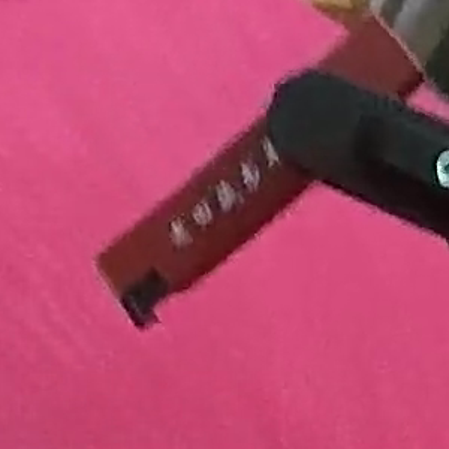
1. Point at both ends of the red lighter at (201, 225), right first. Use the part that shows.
(285, 150) and (114, 297)
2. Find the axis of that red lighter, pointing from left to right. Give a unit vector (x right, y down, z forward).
[0.77, -0.63, -0.12]
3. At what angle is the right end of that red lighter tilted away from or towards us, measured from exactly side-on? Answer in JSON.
{"direction": "towards", "degrees": 8}
